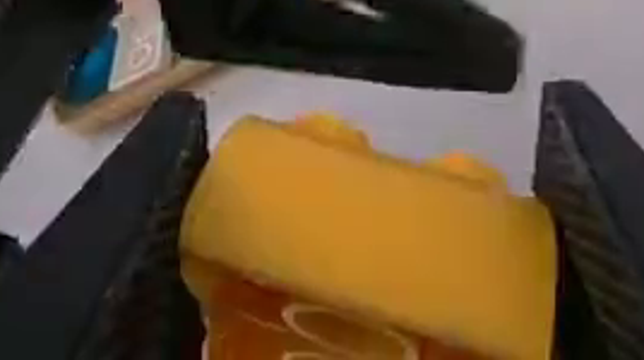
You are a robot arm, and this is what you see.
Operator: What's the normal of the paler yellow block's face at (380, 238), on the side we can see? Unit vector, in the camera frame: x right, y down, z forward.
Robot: (0.03, -0.41, -0.91)
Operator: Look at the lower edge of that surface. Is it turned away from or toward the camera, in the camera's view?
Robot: Toward
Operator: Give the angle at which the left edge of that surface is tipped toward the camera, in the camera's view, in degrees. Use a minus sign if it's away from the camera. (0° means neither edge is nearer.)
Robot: 5
